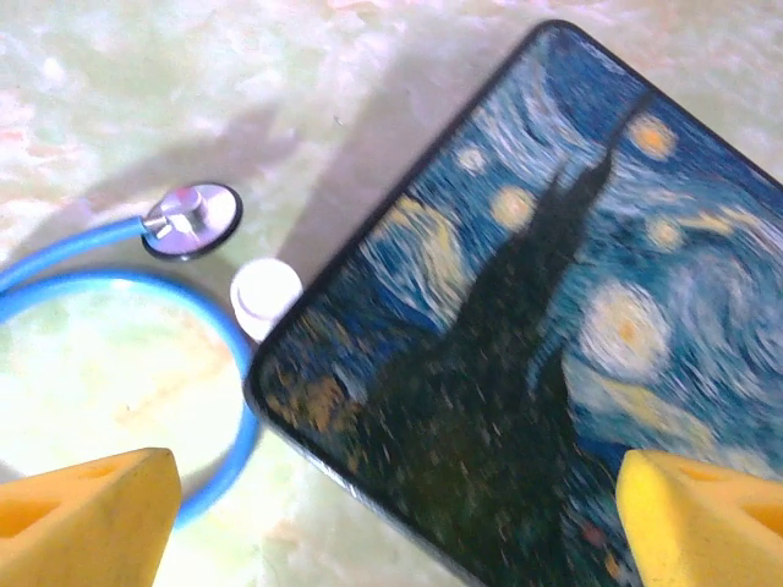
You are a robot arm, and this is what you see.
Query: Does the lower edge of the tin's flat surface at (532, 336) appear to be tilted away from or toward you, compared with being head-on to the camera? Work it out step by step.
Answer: Normal (right, down, forward): (0.16, -0.22, -0.96)
Result: toward me
